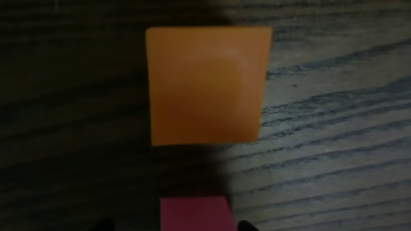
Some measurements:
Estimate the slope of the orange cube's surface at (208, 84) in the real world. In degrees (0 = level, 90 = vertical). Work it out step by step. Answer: Normal (right, down, forward): (0.17, 0.35, -0.92)
Up: (0.17, 0.32, -0.93)
Result: 1 degree
